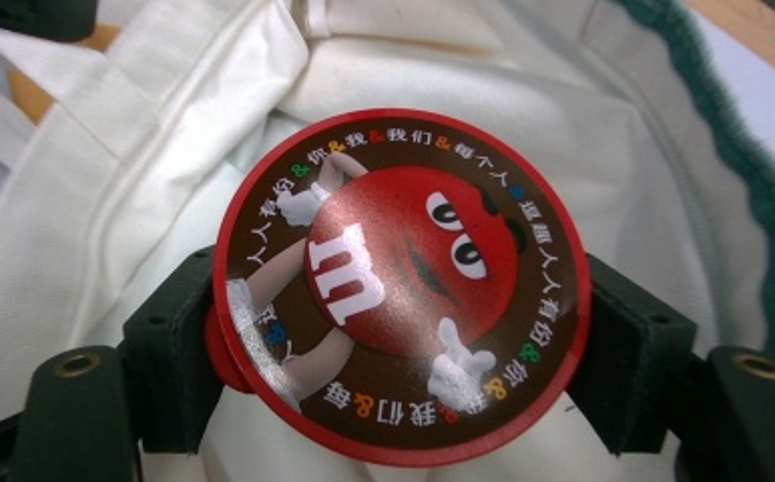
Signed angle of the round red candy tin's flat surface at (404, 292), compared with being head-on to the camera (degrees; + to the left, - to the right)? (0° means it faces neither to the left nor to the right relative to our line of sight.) -10
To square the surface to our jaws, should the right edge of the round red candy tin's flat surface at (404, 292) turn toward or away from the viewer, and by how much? Turn it toward the viewer by 2 degrees.
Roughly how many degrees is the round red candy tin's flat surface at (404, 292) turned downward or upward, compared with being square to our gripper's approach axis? Upward by 38 degrees.
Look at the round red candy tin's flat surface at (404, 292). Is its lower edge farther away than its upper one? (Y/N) N
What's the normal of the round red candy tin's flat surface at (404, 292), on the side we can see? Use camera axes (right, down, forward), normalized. (0.12, -0.35, -0.93)
